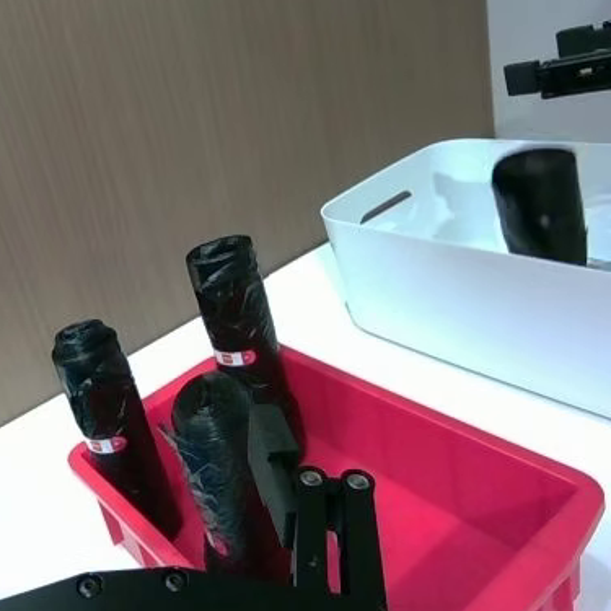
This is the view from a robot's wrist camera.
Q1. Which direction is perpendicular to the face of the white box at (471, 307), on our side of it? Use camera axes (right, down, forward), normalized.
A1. (-0.67, 0.53, -0.52)

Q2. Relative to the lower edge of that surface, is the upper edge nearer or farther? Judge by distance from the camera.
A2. nearer

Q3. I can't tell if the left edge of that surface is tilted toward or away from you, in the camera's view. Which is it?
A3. away from me

